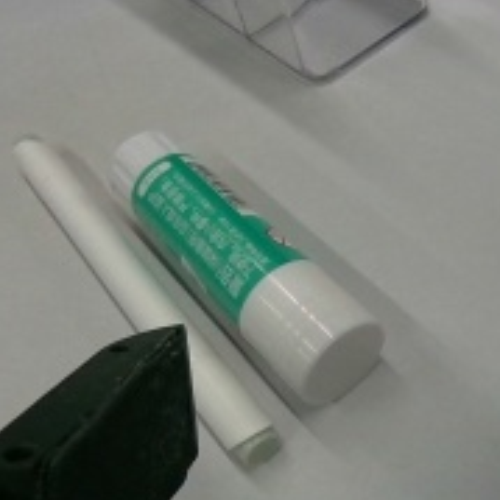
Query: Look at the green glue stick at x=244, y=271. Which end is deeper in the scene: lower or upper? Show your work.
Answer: Ends: upper x=120, y=146; lower x=355, y=384
Axis, lower to upper (right, down, forward): (-0.55, -0.55, 0.62)
Result: Upper
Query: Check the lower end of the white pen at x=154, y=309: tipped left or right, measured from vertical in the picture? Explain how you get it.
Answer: Ends: lower x=271, y=457; upper x=22, y=140
Result: Right
